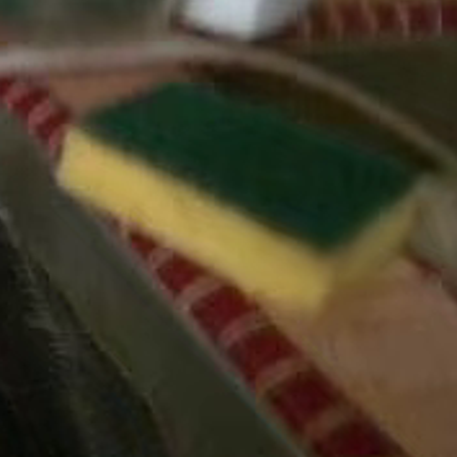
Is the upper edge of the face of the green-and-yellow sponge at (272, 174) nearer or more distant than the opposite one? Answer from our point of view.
More distant
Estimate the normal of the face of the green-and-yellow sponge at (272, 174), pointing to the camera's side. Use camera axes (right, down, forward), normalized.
(0.25, -0.77, -0.58)
